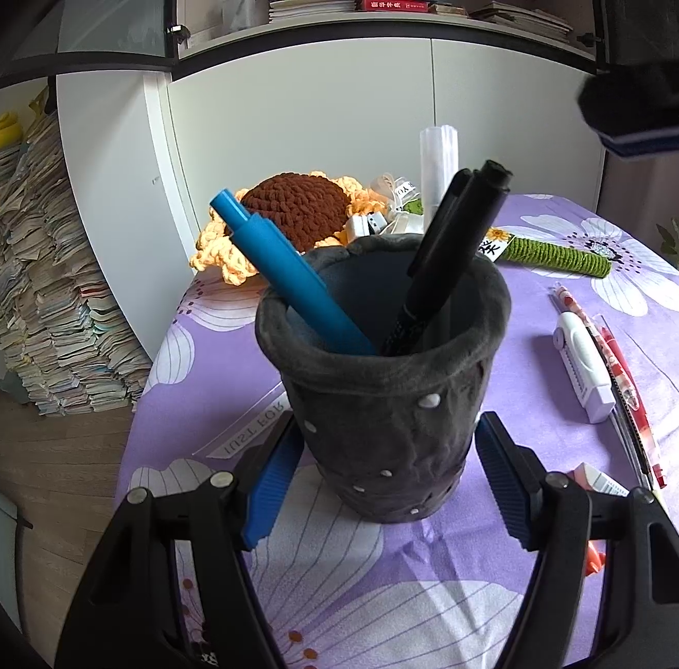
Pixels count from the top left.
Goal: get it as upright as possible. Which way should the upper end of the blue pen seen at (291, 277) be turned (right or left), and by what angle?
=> Turn it right by 26°
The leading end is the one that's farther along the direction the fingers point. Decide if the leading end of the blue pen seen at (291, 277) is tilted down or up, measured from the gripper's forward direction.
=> Down
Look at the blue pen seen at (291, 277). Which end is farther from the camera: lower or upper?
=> Lower
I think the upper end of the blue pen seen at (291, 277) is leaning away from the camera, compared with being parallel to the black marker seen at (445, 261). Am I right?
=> Yes
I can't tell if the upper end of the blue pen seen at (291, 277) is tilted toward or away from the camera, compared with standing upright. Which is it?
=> Away
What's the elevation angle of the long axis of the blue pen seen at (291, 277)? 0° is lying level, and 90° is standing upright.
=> 62°
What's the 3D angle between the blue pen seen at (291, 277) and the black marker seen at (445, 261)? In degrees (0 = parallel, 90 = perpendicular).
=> 50°
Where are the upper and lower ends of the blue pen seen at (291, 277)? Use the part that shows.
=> (219, 192) and (366, 362)
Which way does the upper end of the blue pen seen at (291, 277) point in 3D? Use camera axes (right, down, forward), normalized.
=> [-0.60, -0.65, -0.46]
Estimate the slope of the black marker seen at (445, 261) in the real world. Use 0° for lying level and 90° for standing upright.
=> 68°
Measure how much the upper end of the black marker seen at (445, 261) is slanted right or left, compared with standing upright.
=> Right by 22°
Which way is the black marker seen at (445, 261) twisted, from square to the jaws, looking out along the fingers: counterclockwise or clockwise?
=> Clockwise
